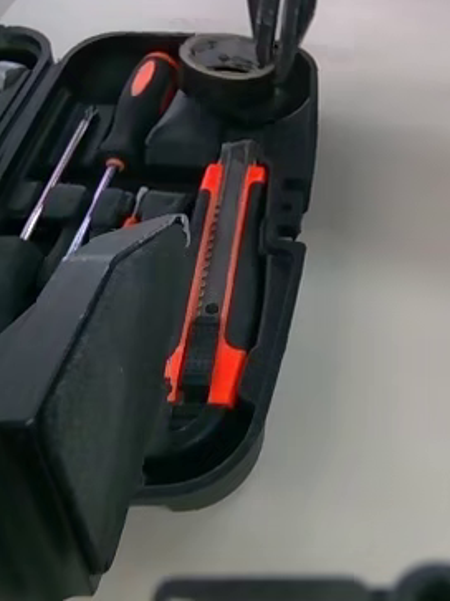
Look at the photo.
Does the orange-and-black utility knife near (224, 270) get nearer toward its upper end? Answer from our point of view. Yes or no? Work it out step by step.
Ends: upper (240, 139); lower (208, 406)
Axis, lower to upper (right, down, forward): x=0.09, y=-0.85, z=0.52
Result: No.

